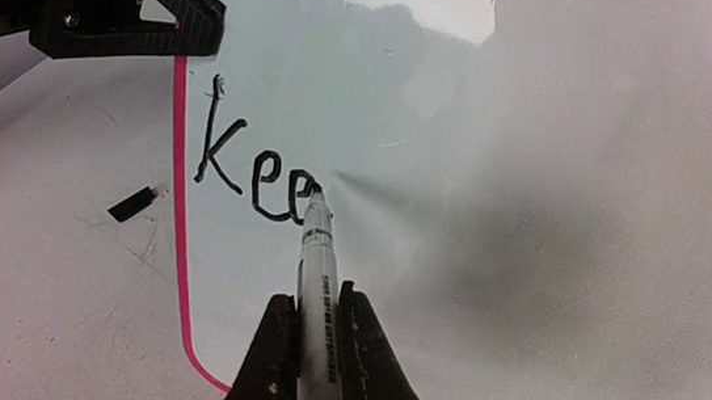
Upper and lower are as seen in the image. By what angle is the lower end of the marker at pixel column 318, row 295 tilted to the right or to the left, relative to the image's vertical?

Right by 2°

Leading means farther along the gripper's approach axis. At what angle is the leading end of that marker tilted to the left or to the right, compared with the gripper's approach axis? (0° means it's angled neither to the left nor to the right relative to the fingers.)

Left by 1°

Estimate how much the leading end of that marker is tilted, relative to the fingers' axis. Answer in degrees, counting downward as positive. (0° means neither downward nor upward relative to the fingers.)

11

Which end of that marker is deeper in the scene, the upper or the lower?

Upper

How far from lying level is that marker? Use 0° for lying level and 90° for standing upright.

26°

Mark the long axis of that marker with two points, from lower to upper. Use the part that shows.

column 321, row 399 and column 315, row 192

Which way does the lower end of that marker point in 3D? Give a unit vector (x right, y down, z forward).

x=0.09, y=0.49, z=-0.87

